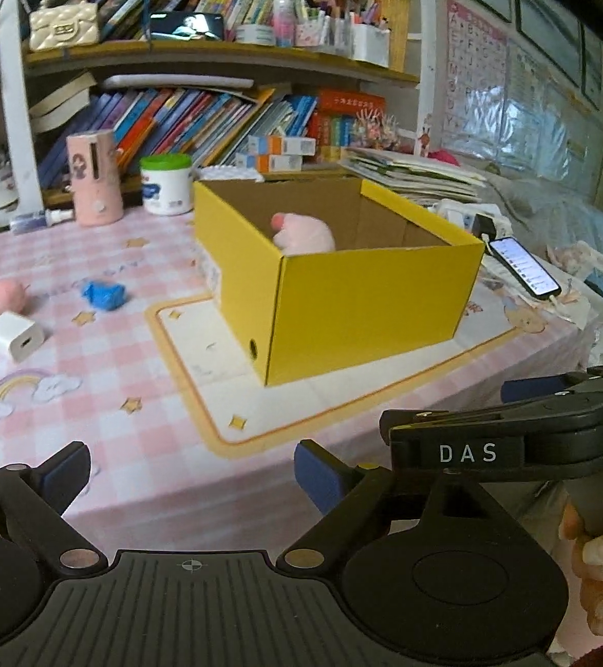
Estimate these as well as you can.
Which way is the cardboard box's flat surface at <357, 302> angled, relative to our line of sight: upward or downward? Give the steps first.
Normal (right, down, forward): [0.45, 0.59, -0.67]
Result: down

